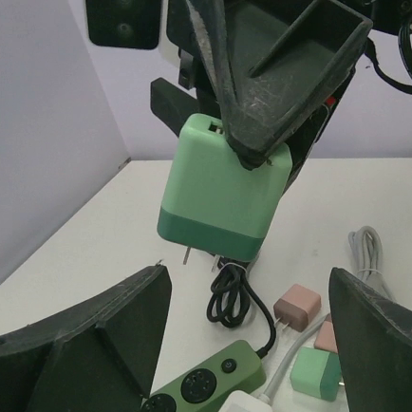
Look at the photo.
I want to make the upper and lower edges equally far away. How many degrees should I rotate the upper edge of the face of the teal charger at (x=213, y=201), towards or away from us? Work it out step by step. Normal (right, down, forward): x=-0.11, y=0.41, z=-0.90
Result: Turn it 24° away from us.
